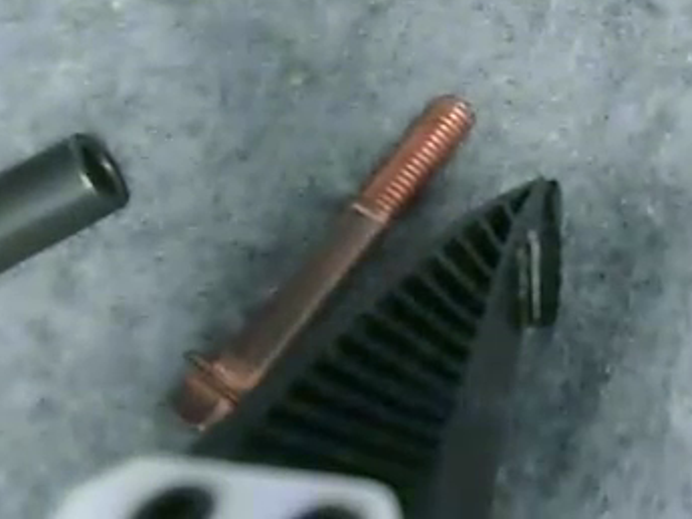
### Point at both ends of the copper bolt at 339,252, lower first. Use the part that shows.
194,427 and 464,102

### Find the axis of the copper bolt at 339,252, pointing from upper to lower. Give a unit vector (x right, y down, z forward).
[-0.62, 0.78, -0.05]

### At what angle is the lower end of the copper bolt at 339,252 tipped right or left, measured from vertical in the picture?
Left by 40°

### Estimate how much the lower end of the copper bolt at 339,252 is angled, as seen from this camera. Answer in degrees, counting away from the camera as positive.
-3

